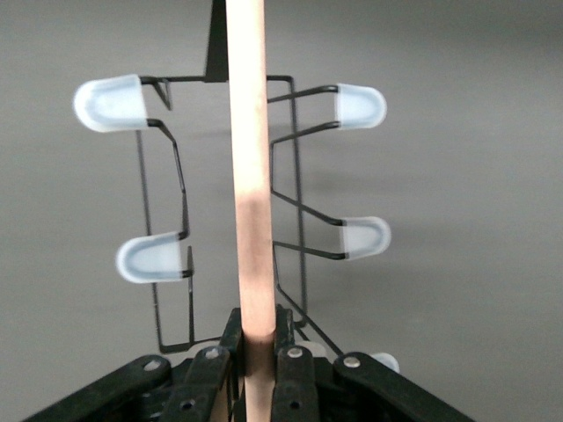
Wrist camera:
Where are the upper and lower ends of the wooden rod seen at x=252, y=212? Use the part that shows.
x=241, y=0 and x=264, y=421
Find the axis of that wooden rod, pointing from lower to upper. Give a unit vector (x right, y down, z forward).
(-0.04, -0.98, -0.19)
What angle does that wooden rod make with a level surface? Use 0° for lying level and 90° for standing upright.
2 deg
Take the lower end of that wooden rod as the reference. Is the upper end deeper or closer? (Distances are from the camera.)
Closer
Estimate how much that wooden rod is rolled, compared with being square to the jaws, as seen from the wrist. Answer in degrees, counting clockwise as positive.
-1
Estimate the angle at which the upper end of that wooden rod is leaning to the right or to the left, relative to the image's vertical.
Left by 3 deg
